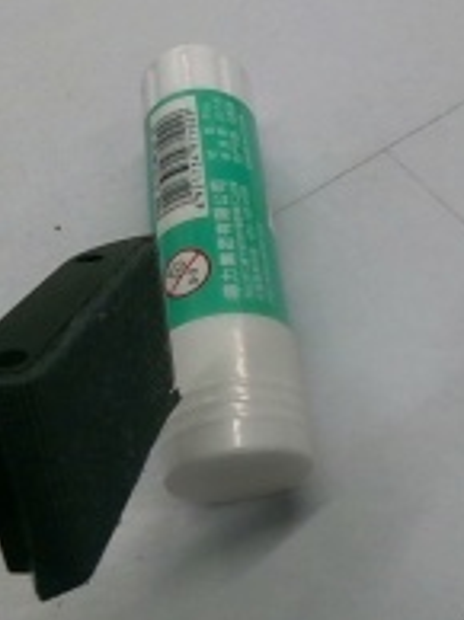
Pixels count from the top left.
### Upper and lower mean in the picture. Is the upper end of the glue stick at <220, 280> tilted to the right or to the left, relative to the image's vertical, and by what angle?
to the left by 7 deg

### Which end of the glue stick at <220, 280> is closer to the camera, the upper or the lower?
the lower end

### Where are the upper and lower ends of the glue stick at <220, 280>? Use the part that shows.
<193, 46> and <246, 498>

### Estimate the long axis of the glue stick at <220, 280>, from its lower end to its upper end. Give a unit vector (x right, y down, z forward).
[-0.10, -0.85, 0.52]

